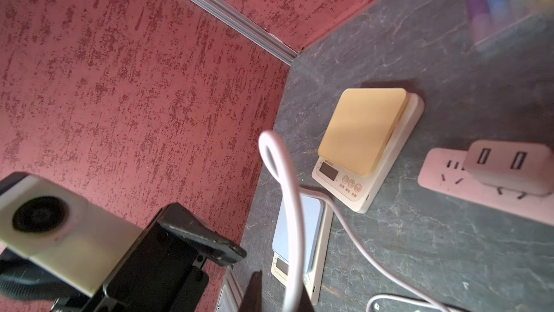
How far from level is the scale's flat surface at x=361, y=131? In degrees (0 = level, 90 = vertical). 1 deg
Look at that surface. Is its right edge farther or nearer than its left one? Nearer
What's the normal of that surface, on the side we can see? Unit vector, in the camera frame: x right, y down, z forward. [-0.83, -0.28, -0.48]
